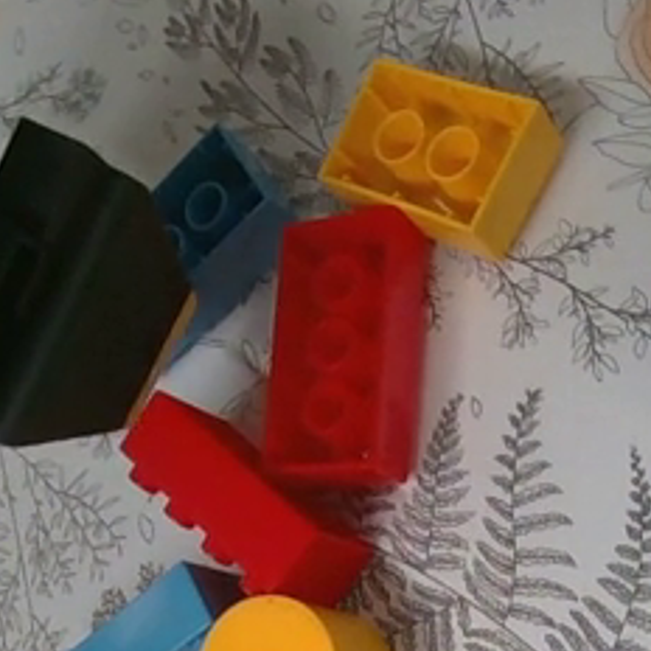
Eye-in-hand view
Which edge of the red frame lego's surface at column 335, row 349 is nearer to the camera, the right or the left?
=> right
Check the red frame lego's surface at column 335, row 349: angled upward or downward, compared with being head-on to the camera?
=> up
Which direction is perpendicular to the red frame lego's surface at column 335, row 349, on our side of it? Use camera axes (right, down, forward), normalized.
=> (-0.42, -0.30, -0.85)
